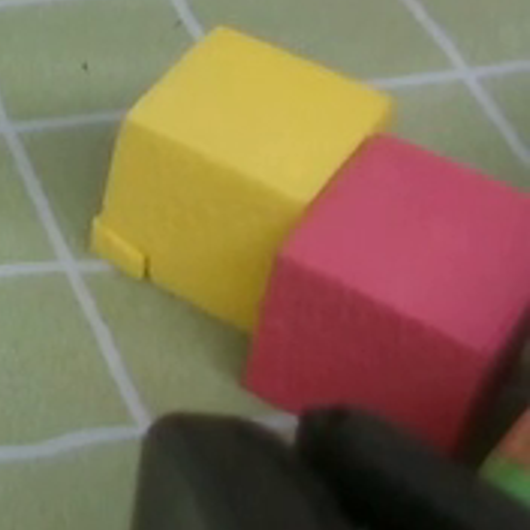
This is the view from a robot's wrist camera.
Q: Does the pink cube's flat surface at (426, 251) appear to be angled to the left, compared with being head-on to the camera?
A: No.
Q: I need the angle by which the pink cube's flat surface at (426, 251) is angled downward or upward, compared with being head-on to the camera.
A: Up by 43°.
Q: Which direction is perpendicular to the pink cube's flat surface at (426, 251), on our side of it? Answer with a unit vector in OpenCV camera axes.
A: [0.18, -0.66, -0.73]
